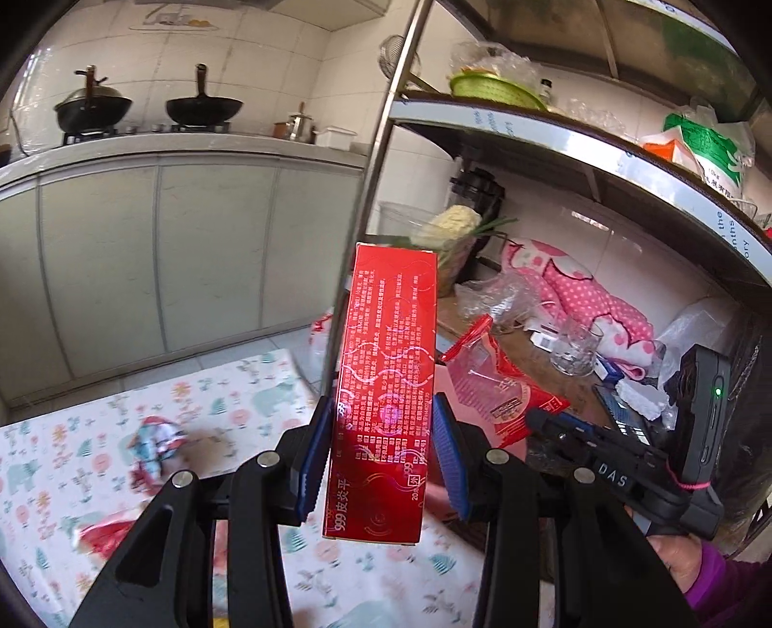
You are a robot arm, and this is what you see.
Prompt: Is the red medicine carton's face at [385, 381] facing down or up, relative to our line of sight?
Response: up

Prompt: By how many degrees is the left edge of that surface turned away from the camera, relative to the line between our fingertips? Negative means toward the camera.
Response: -2

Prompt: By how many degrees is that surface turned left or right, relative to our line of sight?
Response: right by 4°

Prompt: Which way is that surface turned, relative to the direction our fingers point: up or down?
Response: up

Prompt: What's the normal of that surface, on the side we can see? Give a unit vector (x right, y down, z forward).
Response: x=0.06, y=-0.36, z=-0.93

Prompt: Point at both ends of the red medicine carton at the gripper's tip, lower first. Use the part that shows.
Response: [373, 542] and [393, 245]

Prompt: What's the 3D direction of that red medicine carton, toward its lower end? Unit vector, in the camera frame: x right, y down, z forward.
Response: x=-0.06, y=0.93, z=-0.36

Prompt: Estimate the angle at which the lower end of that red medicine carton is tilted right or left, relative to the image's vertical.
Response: left by 4°

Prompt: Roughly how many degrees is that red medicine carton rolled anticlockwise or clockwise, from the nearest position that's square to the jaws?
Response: clockwise by 4°

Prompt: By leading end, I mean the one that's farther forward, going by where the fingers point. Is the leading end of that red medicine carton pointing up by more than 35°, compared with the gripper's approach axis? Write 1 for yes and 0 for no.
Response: 1

